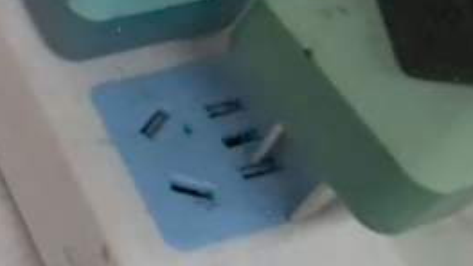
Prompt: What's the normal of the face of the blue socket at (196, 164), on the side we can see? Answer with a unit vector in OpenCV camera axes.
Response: [0.35, -0.53, -0.77]

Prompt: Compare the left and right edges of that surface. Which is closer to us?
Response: the left edge

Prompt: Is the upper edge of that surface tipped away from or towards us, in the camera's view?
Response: away from us

